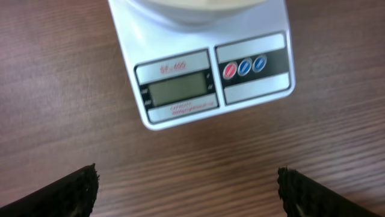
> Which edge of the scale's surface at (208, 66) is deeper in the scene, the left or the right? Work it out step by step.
Normal (right, down, forward): [0.10, 0.18, -0.98]
Result: right
